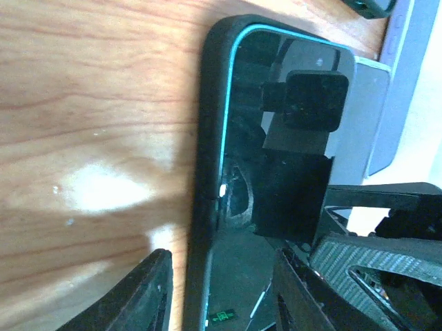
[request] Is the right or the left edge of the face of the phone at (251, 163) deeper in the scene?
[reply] The right edge.
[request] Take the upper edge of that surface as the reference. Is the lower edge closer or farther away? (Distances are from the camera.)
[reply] Farther away.
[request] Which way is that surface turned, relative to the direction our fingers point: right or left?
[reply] Right.
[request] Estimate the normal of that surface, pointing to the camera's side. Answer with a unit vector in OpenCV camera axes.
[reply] [0.54, 0.30, -0.79]
